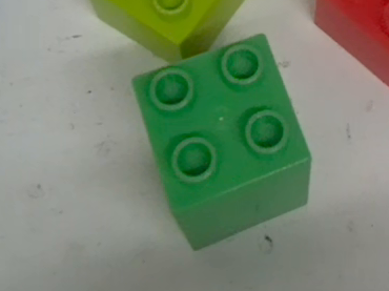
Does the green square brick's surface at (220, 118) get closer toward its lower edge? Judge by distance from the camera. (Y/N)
Y
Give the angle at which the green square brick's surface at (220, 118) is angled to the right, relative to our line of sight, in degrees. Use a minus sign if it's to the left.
-4
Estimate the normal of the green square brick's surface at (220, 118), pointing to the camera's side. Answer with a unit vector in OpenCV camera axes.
(-0.09, -0.30, -0.95)
